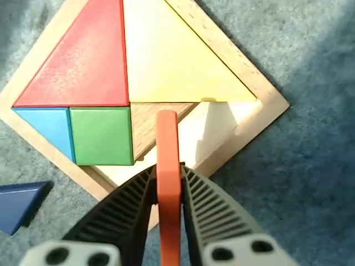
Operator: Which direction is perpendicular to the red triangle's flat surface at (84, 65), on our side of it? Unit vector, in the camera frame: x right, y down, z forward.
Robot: [-0.10, 0.28, -0.96]
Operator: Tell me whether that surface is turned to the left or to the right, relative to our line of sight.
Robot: To the left
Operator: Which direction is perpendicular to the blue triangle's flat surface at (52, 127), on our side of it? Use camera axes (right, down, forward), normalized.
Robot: [-0.10, 0.30, -0.95]
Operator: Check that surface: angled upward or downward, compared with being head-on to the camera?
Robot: Downward
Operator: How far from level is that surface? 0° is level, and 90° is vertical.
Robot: 1 degree
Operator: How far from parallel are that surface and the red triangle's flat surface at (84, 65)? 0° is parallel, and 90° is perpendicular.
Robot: 1 degree
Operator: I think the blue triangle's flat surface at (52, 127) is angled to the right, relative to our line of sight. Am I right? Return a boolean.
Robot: False
